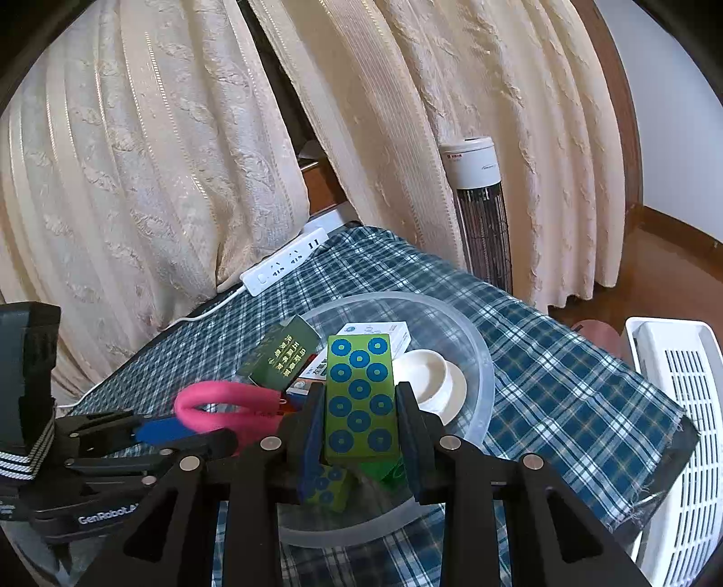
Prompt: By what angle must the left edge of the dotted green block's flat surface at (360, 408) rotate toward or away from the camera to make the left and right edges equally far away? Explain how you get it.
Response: Normal (right, down, forward): x=-0.02, y=-0.64, z=-0.77
Result: Turn it 1 deg toward the camera

